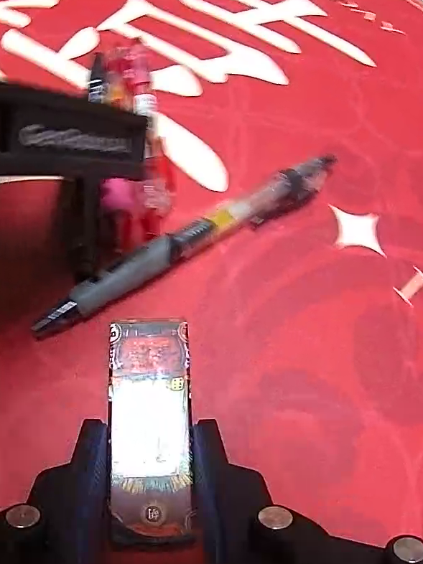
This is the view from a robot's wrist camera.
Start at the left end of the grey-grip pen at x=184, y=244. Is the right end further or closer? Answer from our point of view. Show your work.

Ends: right x=338, y=162; left x=32, y=331
Axis, left to right (right, down, forward): x=0.78, y=-0.47, z=0.41
Result: further

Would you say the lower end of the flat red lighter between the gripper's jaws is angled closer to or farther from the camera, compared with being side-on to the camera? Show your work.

Ends: lower x=149, y=545; upper x=150, y=320
Axis, upper to lower (right, down, forward): x=0.07, y=0.85, z=-0.53
Result: closer

